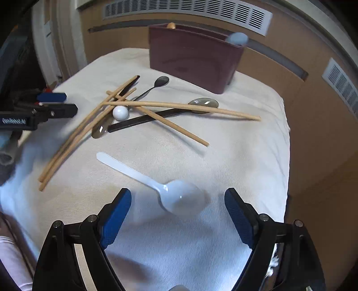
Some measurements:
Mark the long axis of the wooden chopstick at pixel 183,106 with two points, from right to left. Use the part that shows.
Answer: 261,119 and 104,103
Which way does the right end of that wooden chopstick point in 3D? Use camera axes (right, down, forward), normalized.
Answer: [0.99, 0.07, 0.10]
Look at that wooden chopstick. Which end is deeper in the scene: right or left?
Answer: the right end
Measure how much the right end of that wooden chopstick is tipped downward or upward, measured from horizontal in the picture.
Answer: 6° downward
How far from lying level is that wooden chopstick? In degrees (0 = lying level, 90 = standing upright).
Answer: 3°
